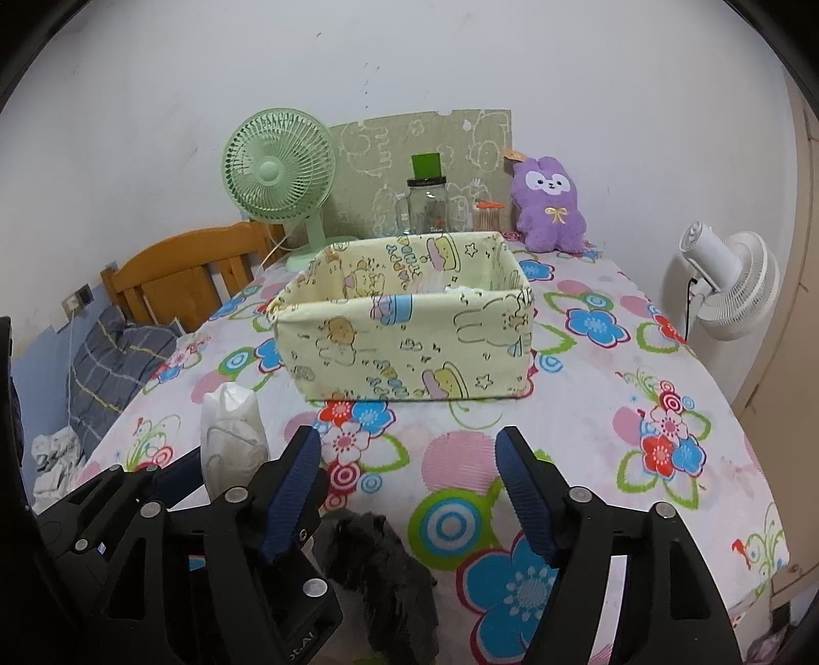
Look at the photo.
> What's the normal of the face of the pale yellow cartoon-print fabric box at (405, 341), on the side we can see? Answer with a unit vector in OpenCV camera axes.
[-0.07, 0.56, -0.83]
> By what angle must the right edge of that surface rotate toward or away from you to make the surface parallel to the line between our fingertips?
turn it away from me by 4°
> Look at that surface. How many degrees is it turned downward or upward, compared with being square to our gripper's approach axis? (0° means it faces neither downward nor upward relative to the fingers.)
down by 23°
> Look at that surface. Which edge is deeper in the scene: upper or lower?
lower
